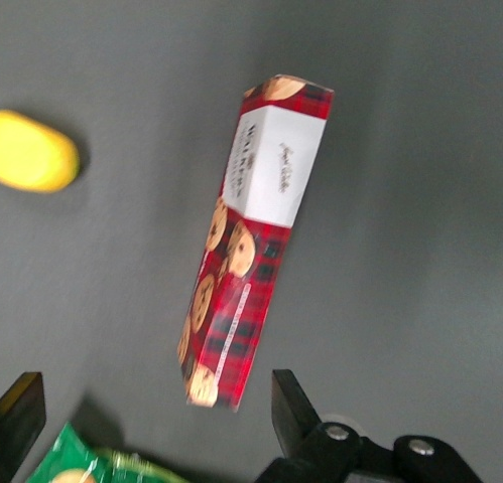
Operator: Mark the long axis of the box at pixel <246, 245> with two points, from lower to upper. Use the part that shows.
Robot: <200, 406> and <293, 77>
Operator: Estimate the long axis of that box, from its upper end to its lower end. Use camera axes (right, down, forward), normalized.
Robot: [-0.27, 0.95, 0.16]
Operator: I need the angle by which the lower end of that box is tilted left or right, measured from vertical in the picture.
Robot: left by 16°
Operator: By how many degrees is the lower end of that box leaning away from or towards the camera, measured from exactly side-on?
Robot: away by 12°
